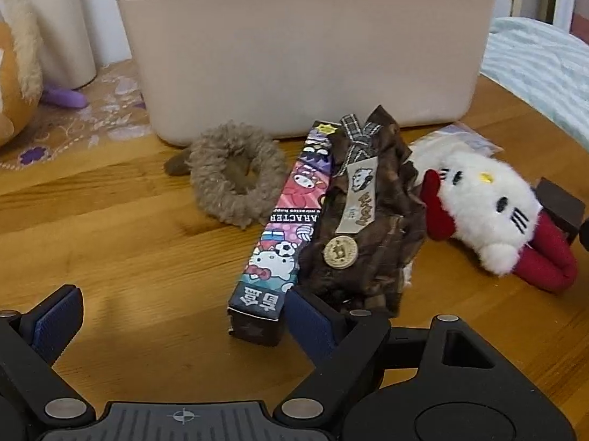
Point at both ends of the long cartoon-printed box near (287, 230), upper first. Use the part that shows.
(329, 120) and (240, 338)
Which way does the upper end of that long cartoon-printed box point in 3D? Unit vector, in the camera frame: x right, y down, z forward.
[0.27, -0.68, 0.69]
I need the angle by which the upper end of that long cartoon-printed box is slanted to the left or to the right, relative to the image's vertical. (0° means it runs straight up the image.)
22° right
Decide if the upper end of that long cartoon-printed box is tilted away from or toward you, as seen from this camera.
away
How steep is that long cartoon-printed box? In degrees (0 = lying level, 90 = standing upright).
1°
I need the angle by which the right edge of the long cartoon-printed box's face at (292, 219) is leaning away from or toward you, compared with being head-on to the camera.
1° away
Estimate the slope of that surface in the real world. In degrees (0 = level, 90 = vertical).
2°
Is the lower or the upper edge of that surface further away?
upper
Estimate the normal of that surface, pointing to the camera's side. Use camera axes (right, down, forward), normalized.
[0.01, -0.71, -0.70]
